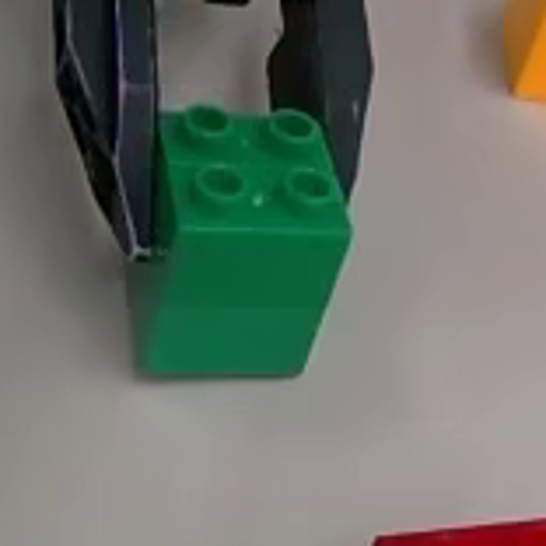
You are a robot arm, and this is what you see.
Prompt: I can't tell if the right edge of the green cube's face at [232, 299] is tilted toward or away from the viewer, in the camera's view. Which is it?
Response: away from the viewer

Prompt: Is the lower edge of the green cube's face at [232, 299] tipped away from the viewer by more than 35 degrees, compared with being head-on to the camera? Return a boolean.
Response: true

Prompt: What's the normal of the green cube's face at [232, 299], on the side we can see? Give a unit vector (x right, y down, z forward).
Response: x=0.15, y=0.70, z=-0.70

